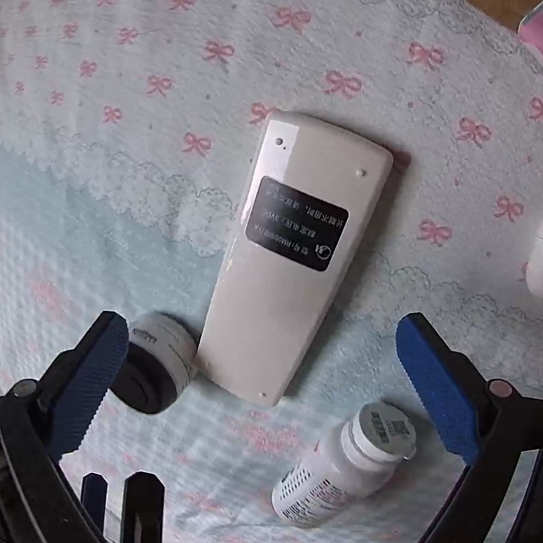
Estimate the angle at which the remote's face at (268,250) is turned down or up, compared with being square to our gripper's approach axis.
Down by 1 deg.
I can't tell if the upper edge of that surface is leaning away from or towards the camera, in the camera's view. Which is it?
Towards the camera.
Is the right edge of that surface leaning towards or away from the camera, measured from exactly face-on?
Towards the camera.
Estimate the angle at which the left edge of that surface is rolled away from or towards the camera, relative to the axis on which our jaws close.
Away from the camera by 19 deg.
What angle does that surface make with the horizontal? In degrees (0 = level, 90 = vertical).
1 deg.
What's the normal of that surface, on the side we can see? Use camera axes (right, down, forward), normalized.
[-0.30, 0.39, -0.87]
